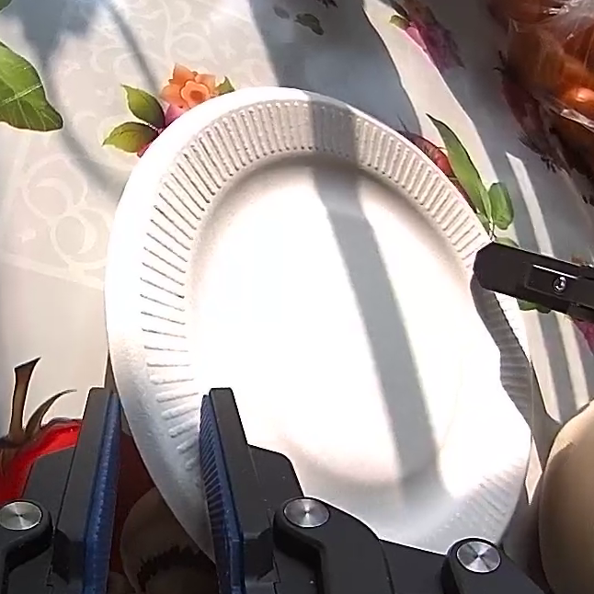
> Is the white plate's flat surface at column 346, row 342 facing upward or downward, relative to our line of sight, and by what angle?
17 degrees up.
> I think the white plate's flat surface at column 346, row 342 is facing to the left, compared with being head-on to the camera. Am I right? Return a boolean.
False
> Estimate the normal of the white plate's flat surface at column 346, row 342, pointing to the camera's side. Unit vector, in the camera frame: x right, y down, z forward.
(0.56, -0.29, -0.77)
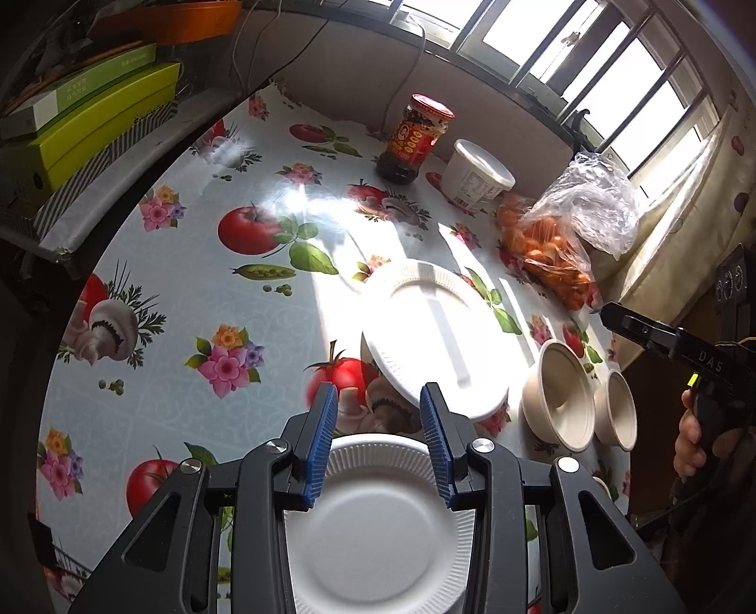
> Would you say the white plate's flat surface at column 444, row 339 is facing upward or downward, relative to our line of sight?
Up.
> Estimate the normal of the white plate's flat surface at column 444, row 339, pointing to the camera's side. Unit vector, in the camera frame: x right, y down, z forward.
(0.39, -0.49, -0.78)
